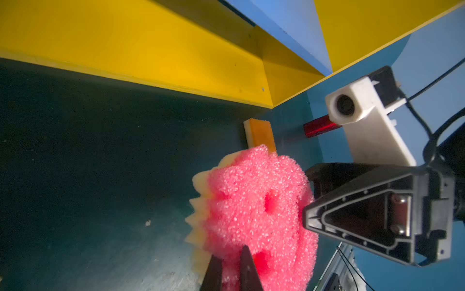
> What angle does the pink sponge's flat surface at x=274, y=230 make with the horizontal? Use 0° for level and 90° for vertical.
6 degrees
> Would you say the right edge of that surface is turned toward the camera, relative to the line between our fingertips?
no
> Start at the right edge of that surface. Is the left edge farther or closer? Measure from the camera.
closer
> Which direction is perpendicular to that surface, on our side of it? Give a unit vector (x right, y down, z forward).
[0.61, -0.21, -0.76]
